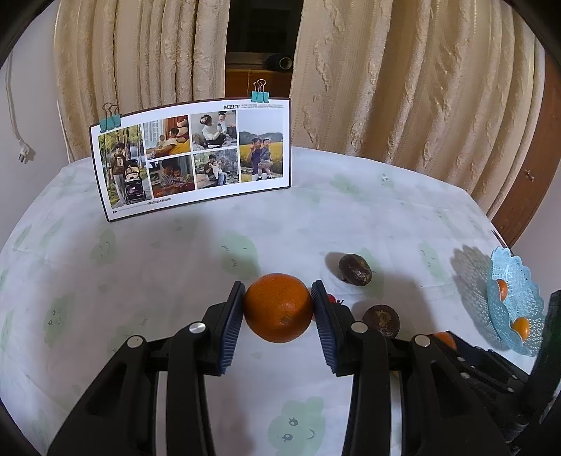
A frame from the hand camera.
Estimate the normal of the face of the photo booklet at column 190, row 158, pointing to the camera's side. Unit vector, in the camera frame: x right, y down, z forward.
x=0.40, y=0.42, z=-0.81
